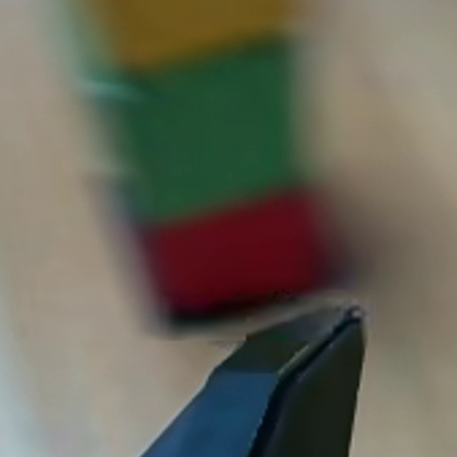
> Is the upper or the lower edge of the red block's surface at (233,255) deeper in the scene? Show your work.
Normal (right, down, forward): (0.24, 0.71, -0.66)
Result: lower
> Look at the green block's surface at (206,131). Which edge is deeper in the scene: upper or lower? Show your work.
Normal (right, down, forward): (0.27, 0.70, -0.66)
Result: lower
